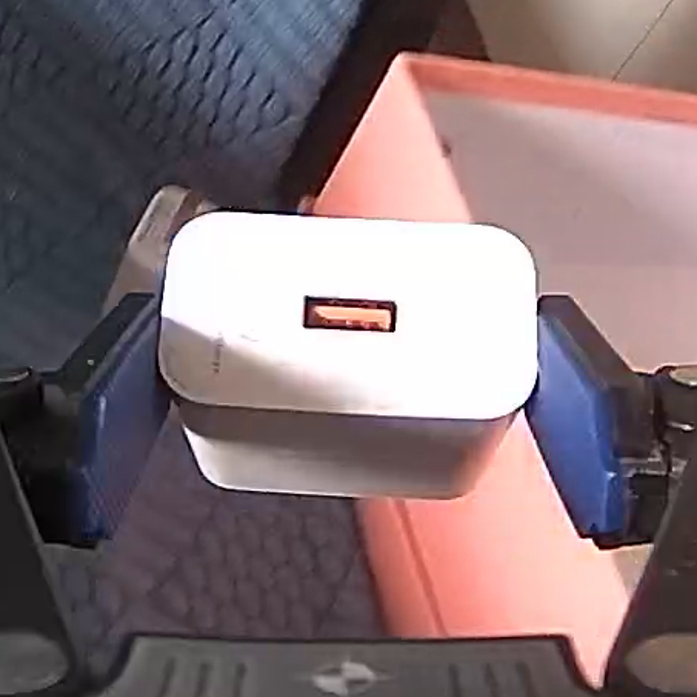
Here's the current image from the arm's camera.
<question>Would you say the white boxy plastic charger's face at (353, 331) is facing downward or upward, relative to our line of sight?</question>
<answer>up</answer>
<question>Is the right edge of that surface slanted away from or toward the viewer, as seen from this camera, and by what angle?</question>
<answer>away by 1 degree</answer>
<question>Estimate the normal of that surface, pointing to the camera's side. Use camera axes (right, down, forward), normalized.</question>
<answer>[0.01, -0.23, -0.97]</answer>
